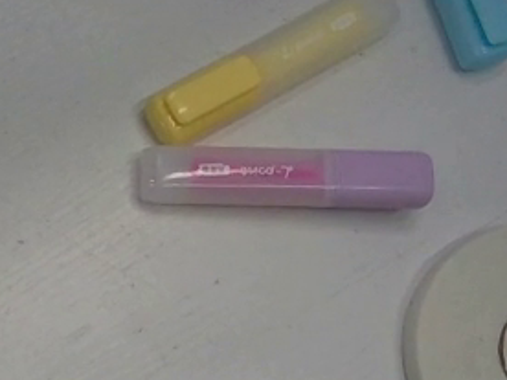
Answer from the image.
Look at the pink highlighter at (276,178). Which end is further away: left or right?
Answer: Right
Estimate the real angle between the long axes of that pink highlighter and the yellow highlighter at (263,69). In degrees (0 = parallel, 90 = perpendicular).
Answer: 32 degrees
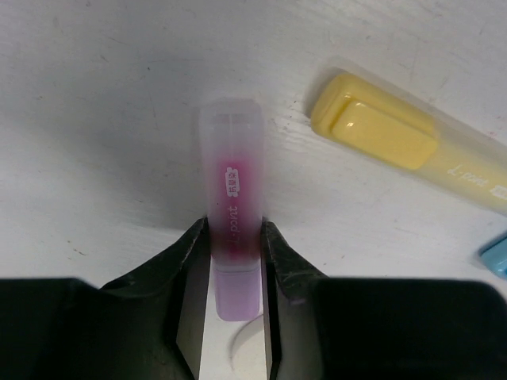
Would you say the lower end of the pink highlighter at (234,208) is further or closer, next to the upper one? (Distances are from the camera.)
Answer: Further
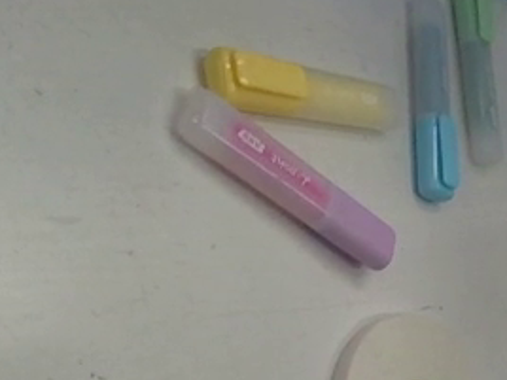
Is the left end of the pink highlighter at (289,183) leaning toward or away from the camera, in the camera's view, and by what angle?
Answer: Toward by 26 degrees
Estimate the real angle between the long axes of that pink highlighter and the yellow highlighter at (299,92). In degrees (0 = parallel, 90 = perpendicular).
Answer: 33 degrees
